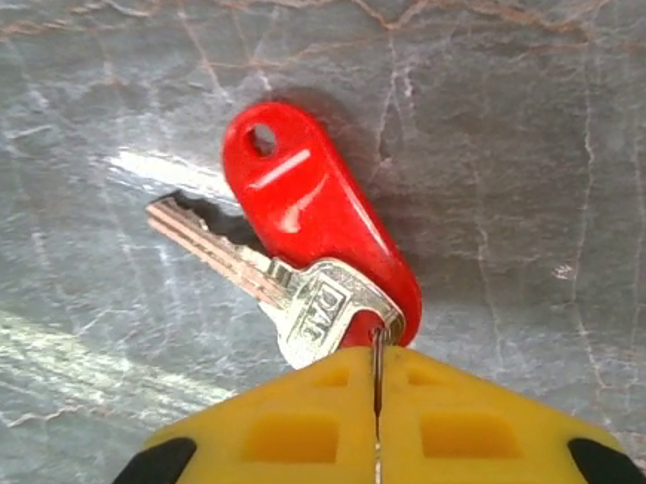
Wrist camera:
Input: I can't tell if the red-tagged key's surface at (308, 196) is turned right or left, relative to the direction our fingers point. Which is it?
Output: Left
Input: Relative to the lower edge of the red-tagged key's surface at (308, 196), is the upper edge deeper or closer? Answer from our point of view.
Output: Closer
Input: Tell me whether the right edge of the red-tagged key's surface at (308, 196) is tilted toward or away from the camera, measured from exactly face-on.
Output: Toward
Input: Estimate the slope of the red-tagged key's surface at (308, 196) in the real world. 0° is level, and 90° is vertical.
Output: 8°
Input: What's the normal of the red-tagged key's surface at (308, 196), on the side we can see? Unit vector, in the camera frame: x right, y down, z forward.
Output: (-0.28, 0.32, -0.91)
